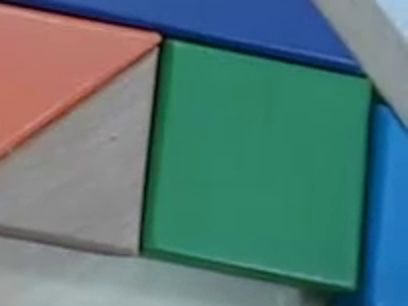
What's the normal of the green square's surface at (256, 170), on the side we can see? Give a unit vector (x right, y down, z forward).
[0.48, -0.15, -0.87]
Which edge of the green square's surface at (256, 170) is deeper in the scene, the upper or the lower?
The upper edge.
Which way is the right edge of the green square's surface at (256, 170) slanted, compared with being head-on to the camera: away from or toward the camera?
Away from the camera.
